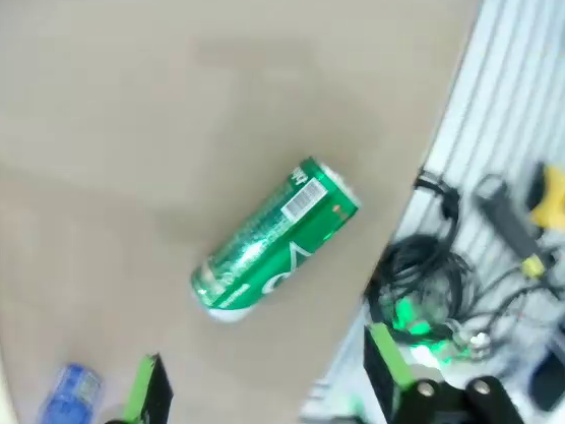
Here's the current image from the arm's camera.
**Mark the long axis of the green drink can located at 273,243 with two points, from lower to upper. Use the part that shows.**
206,310 and 339,176

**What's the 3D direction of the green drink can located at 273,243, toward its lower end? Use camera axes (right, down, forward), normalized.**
[-0.69, 0.71, 0.18]

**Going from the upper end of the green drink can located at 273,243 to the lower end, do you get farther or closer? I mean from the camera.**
farther

